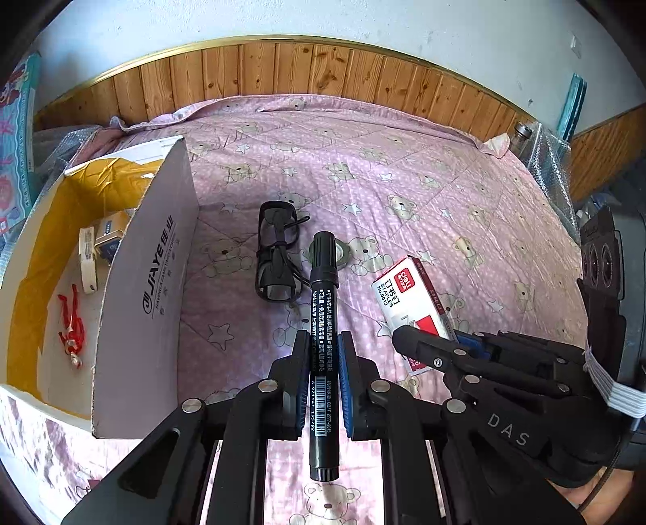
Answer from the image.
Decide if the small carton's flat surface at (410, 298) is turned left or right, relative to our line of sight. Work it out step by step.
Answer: Normal (right, down, forward): [-0.74, 0.00, -0.68]
Result: left
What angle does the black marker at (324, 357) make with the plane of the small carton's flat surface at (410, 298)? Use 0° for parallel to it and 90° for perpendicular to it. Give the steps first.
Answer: Ends: upper (324, 231); lower (323, 481)
Axis, lower to upper (right, down, forward): [0.01, -0.86, 0.50]
Other normal: [-0.74, 0.00, -0.68]
Result: 20°
